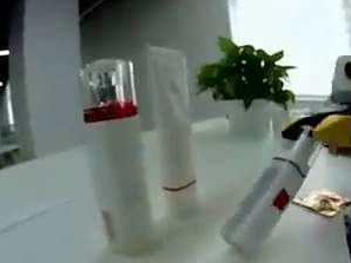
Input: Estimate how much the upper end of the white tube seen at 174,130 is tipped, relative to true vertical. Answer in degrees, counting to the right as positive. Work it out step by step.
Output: Ends: upper 166,44; lower 182,216
Axis, lower to upper (right, down, forward): [-0.09, -0.99, -0.06]
Up: [-0.10, -0.99, -0.11]
Result: 0
